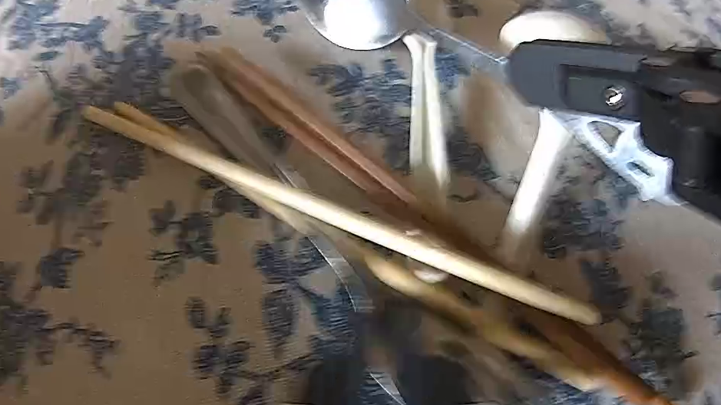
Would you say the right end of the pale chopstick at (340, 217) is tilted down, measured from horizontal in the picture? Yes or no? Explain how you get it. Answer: Ends: right (600, 320); left (84, 108)
Result: yes
